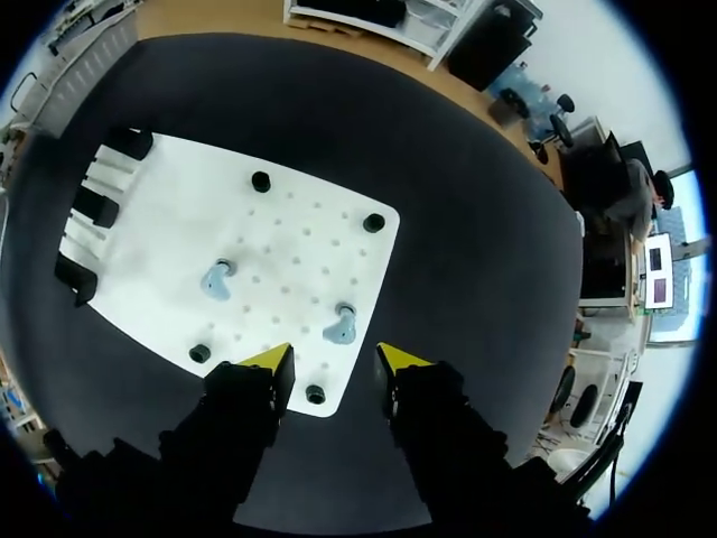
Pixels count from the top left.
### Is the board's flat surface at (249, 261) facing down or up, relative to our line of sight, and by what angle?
up by 6 degrees

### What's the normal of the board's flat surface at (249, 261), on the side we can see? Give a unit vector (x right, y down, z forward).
x=0.27, y=-0.07, z=-0.96

